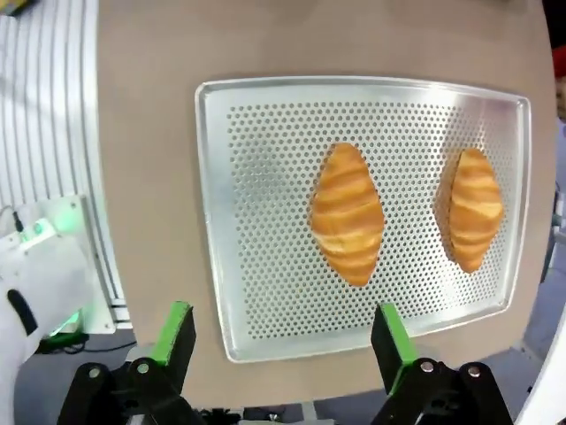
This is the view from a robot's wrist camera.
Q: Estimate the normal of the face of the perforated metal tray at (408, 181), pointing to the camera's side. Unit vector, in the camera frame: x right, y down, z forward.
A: (0.09, 0.22, -0.97)
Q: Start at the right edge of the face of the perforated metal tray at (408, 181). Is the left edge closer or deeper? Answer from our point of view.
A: Closer
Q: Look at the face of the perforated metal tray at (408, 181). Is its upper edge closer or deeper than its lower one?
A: Closer
